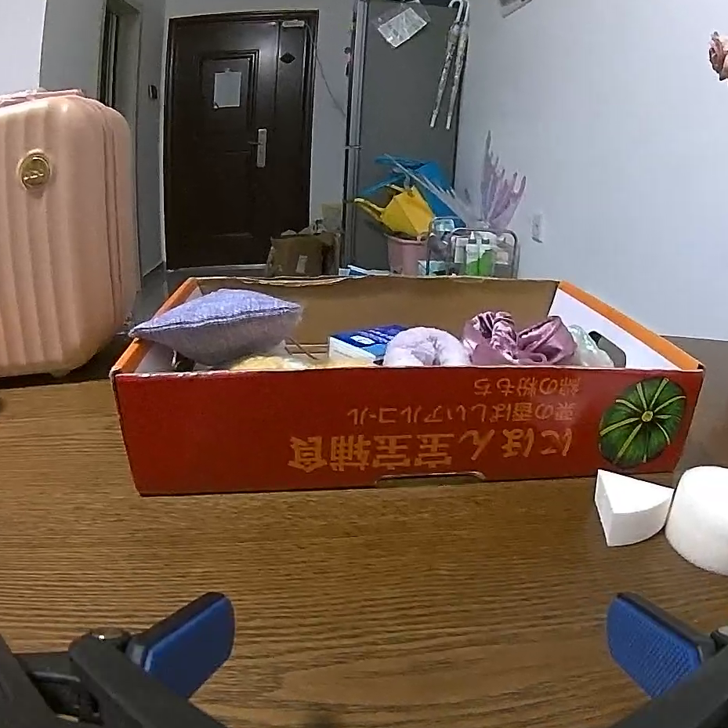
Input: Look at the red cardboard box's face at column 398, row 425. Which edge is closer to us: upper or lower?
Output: Upper
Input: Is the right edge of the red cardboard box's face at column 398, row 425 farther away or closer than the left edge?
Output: Farther away
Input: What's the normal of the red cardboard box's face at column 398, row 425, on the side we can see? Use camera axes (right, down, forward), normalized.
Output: [0.09, 0.39, -0.91]
